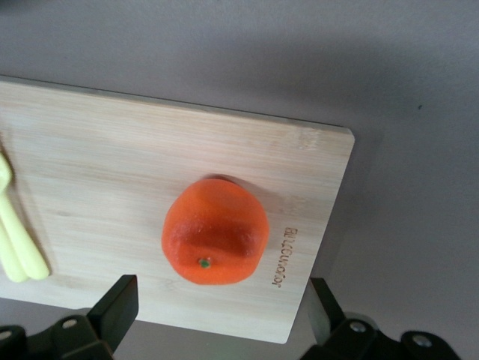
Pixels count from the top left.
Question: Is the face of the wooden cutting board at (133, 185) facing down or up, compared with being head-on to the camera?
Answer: down

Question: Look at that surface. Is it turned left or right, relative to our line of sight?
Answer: left

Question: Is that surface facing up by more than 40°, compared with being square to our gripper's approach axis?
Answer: nope

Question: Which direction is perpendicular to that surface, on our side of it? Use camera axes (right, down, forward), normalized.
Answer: [-0.09, 0.47, -0.88]

